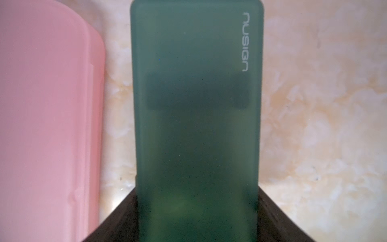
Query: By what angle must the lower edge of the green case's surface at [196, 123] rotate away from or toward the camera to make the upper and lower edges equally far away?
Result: Turn it toward the camera by 6°
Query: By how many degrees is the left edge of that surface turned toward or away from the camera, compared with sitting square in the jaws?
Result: 0°
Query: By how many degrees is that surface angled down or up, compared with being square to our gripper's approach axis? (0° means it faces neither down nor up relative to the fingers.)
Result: Up by 22°
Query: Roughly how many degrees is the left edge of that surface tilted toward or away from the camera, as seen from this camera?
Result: Toward by 1°
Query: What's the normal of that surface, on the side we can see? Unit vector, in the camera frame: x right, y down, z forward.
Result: x=-0.01, y=0.09, z=-1.00
